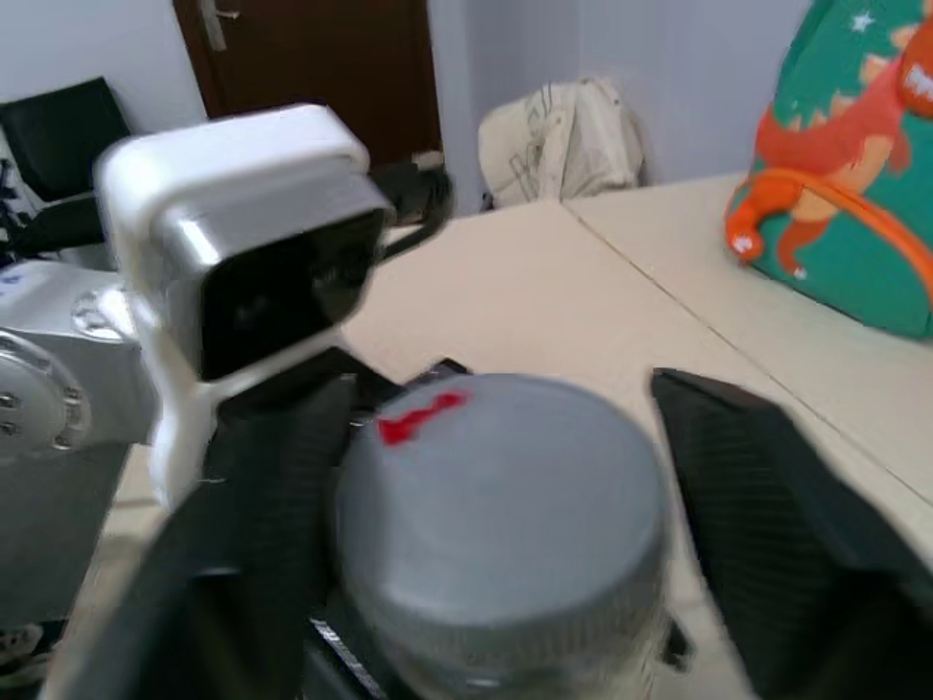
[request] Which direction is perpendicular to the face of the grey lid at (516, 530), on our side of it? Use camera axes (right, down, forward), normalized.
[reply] [-0.08, -0.75, -0.65]
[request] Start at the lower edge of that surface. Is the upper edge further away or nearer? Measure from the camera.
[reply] Further away
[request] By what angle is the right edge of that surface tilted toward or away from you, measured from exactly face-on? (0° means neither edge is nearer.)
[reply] 1 deg toward me
